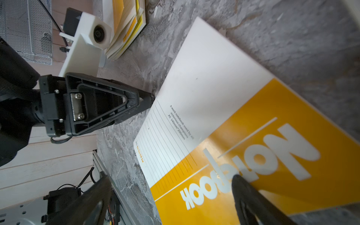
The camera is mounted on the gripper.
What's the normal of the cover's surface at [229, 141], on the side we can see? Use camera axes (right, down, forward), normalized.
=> x=-0.72, y=0.04, z=-0.69
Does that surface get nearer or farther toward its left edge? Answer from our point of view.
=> farther
